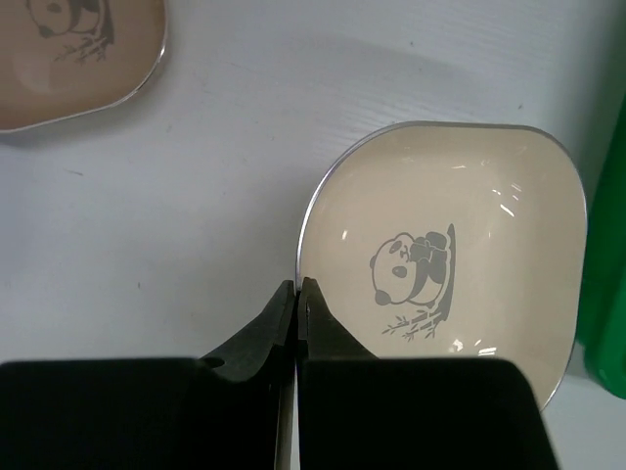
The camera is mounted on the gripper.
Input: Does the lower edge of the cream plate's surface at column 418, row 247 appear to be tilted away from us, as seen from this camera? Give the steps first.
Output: Normal (right, down, forward): x=0.22, y=0.15, z=-0.96
Result: Yes
